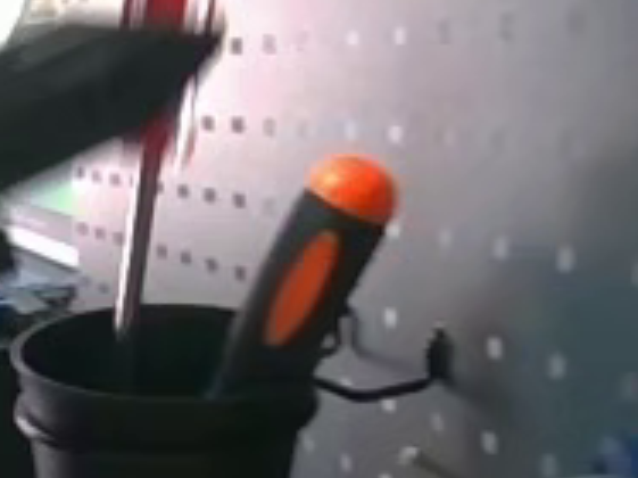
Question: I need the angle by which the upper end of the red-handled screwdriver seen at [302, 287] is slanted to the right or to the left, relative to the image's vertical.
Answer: to the right by 29 deg

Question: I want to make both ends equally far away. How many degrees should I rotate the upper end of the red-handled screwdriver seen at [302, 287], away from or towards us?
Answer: turn it away from us by 3 deg

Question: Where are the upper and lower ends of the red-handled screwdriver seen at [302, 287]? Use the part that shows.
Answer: [371, 160] and [237, 406]

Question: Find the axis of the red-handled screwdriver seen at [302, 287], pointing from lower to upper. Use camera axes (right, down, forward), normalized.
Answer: [0.46, -0.89, -0.03]

